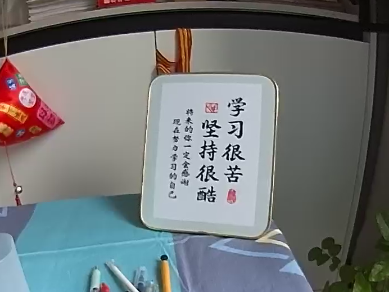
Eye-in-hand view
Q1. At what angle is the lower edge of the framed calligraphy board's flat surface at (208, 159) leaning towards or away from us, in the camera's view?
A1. 7° towards

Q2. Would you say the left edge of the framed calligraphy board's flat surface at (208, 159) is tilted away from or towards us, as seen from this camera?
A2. Away

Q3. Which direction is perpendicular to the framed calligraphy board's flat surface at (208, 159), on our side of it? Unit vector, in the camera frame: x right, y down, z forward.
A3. x=-0.21, y=-0.16, z=-0.96

